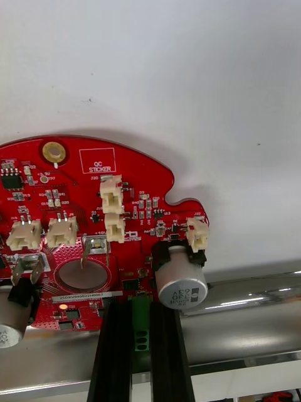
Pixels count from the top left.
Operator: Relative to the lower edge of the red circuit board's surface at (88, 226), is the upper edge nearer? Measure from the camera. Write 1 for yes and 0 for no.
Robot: 1
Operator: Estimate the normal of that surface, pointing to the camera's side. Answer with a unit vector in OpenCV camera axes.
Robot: [0.10, 0.51, -0.85]
